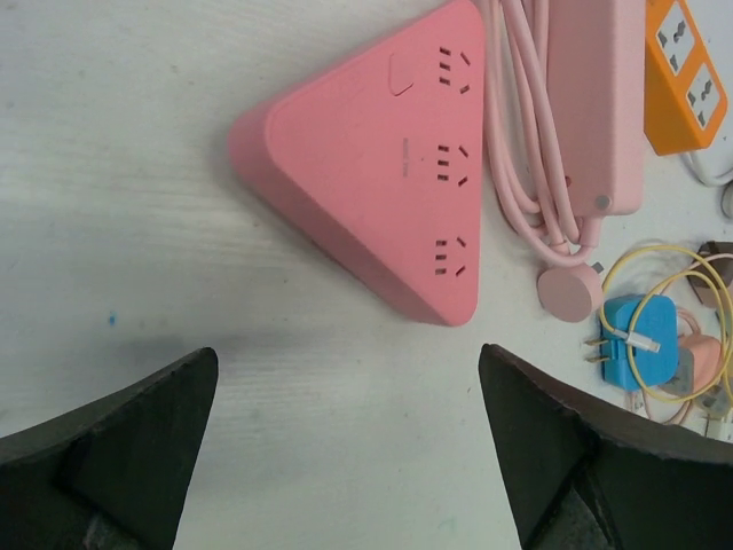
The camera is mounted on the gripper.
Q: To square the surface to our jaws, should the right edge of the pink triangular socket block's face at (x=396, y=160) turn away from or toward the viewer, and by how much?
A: Turn it toward the viewer by 38 degrees
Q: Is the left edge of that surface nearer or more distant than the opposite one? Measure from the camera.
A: Nearer
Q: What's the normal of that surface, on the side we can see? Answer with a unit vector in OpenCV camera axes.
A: [0.61, 0.08, -0.79]
